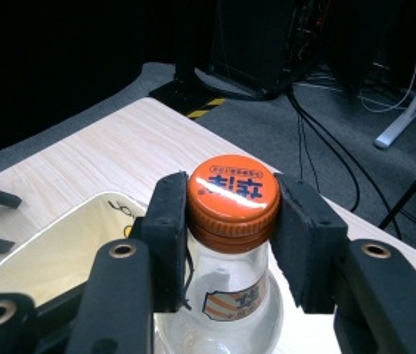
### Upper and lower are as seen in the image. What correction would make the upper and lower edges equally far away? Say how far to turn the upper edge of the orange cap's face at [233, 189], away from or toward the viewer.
Turn it toward the viewer by 46°

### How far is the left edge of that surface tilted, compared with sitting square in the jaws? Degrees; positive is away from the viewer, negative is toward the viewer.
0

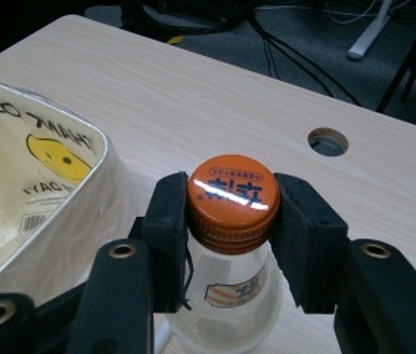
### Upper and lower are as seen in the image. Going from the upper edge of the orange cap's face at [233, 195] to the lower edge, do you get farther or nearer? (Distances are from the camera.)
Nearer

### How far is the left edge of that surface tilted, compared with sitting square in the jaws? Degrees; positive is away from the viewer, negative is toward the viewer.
0

